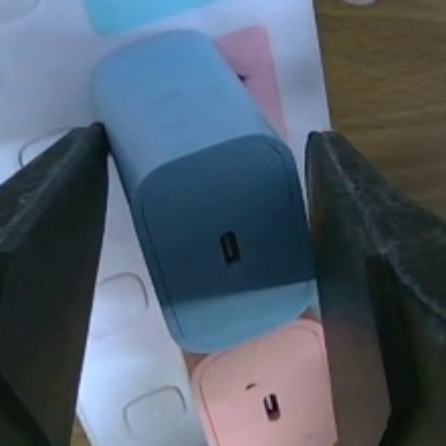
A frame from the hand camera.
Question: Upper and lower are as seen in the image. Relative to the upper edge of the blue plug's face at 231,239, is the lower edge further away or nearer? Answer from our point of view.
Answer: Further away

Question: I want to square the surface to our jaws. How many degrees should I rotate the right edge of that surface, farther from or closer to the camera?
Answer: Turn it 17° closer to the camera

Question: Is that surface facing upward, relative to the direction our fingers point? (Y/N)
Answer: Y

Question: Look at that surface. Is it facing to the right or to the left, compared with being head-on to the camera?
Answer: Right

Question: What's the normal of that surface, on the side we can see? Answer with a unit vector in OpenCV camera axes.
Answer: [0.27, 0.50, -0.83]

